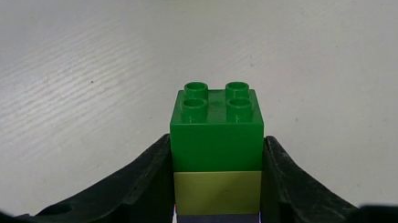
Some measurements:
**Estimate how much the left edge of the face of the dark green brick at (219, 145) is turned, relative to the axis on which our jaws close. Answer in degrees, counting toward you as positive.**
3

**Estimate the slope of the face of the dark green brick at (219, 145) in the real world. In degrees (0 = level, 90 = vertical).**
31 degrees

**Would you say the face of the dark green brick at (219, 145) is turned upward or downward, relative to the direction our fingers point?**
upward

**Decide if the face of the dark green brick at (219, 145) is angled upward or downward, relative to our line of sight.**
downward

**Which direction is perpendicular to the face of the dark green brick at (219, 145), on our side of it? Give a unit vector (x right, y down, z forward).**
[-0.03, 0.43, -0.90]

